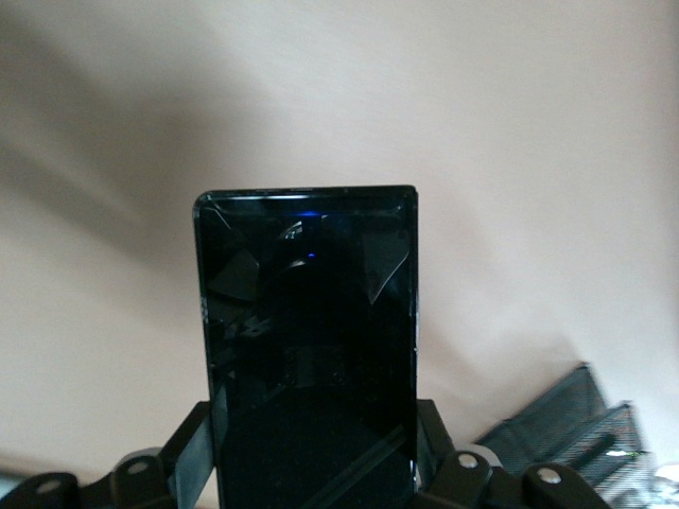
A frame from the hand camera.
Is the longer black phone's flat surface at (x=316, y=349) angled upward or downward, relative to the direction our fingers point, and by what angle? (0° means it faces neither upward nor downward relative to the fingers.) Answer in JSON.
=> {"direction": "down", "degrees": 5}
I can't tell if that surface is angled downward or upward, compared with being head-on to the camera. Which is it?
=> Down.
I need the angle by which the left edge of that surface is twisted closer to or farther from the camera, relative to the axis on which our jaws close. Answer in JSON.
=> {"direction": "closer", "degrees": 2}
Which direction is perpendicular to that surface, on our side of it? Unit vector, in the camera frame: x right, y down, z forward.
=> [0.03, 0.16, -0.99]
